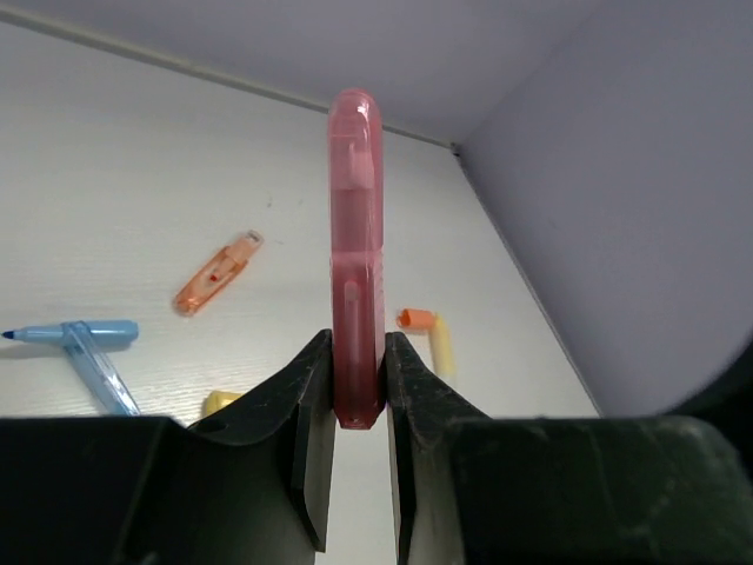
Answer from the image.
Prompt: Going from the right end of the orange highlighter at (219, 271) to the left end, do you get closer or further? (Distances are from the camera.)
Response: closer

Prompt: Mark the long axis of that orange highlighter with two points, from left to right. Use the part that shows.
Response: (178, 311) and (259, 233)

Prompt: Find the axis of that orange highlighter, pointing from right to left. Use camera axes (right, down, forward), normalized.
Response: x=-0.36, y=0.60, z=-0.72

